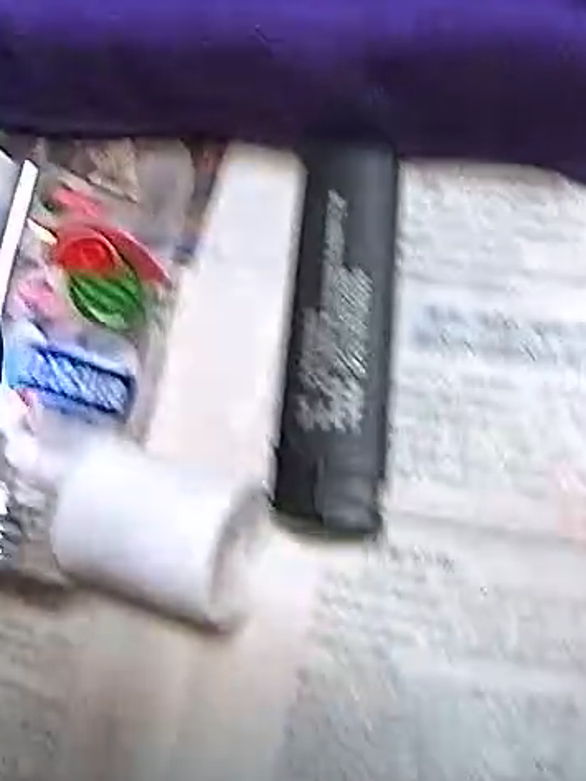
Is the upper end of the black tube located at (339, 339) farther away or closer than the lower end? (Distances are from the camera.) farther away
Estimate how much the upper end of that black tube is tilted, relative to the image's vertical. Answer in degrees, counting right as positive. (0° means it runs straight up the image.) 4
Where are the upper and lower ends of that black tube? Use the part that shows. (355, 144) and (325, 534)
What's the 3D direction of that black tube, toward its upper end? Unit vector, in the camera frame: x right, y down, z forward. [0.10, -0.97, 0.23]
